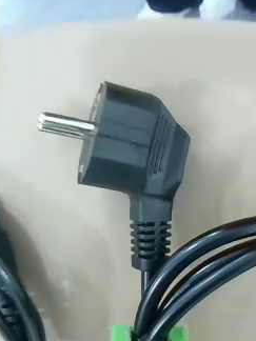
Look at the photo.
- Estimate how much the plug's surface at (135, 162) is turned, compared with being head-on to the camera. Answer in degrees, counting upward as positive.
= -10
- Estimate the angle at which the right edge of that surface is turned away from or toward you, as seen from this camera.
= 6° away from me.
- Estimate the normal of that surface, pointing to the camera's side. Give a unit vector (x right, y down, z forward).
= [0.09, 0.18, -0.98]
